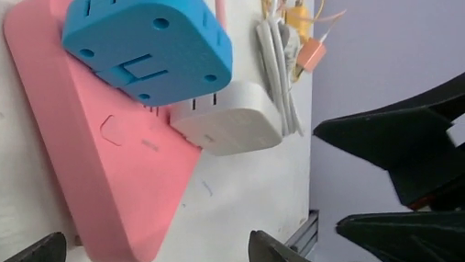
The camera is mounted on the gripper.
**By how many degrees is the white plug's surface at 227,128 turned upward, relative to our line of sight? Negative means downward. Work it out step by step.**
Normal (right, down, forward): x=0.01, y=0.89, z=-0.46
Result: -62

